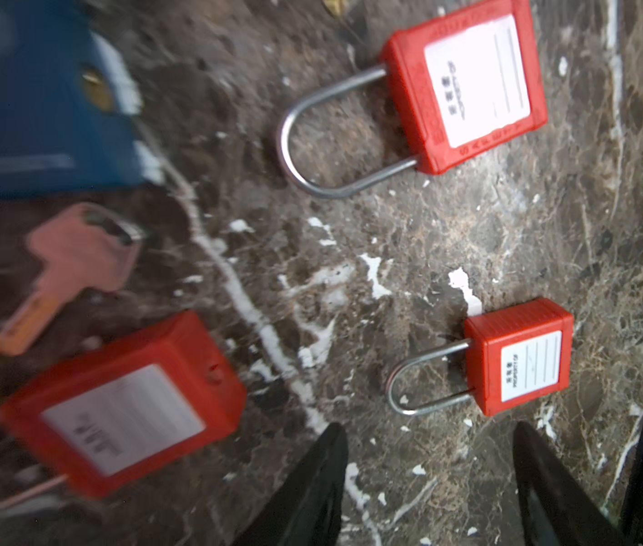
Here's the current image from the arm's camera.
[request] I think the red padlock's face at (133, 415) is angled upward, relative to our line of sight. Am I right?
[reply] no
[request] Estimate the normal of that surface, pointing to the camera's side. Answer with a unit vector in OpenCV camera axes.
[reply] [0.00, 0.34, -0.94]
